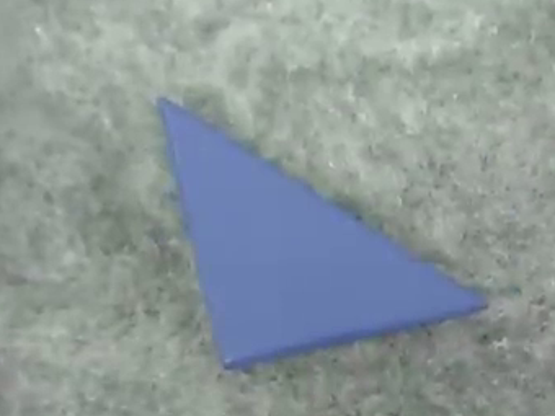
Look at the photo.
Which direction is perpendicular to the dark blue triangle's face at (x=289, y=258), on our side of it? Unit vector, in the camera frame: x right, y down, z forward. x=-0.08, y=-0.25, z=-0.97
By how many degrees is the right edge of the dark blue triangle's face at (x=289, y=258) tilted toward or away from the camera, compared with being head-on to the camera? 4° toward the camera
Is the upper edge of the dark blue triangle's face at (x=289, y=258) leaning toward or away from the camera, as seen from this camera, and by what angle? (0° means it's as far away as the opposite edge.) 11° away from the camera
